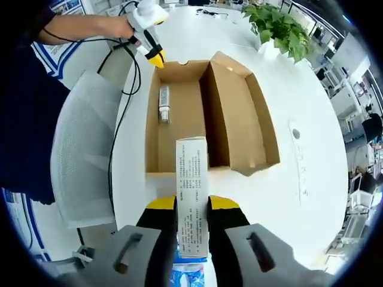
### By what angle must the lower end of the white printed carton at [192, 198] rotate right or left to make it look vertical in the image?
Turn it left by 1°

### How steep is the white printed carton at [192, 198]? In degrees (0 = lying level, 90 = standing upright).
3°

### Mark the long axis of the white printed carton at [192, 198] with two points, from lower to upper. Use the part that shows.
[193, 258] and [191, 136]

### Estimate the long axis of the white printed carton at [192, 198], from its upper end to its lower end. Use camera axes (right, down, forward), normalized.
x=0.01, y=0.94, z=-0.33

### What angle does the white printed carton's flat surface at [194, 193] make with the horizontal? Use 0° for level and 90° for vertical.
6°

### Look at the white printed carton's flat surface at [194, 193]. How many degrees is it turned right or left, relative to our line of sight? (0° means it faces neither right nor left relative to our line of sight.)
Left by 3°

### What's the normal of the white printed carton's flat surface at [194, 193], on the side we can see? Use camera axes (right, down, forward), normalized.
x=-0.07, y=-0.33, z=-0.94

